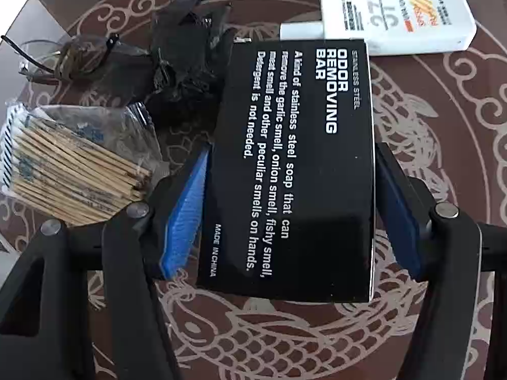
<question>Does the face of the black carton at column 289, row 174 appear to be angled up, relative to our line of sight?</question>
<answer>Yes</answer>
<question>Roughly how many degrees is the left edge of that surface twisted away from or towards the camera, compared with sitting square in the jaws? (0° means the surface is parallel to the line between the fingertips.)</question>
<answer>Away by 6 degrees</answer>
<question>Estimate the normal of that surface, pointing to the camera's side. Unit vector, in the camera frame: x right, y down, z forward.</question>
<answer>[-0.20, -0.17, -0.96]</answer>
